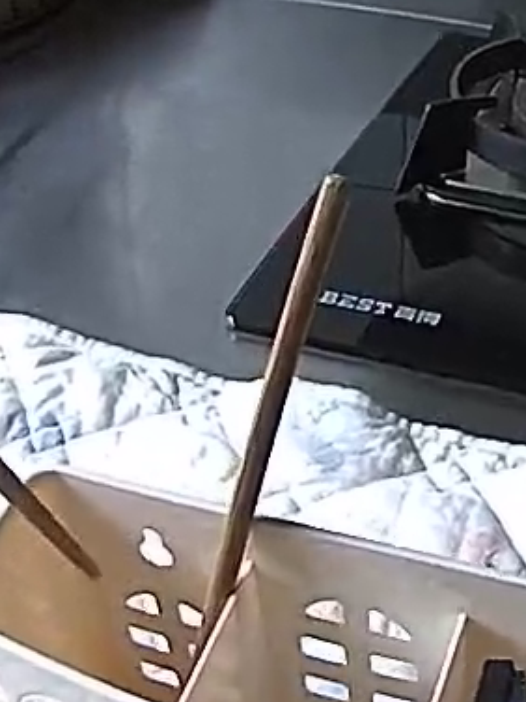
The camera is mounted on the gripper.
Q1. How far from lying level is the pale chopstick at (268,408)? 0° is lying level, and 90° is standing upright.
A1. 64°

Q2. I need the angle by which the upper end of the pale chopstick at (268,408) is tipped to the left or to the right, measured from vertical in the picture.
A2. to the right by 16°

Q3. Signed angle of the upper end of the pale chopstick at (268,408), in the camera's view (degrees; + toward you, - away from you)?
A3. 25

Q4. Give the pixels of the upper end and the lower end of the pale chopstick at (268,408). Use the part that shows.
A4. (339,176) and (207,643)

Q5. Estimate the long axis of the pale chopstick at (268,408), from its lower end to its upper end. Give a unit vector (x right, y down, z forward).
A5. x=0.26, y=-0.90, z=-0.36

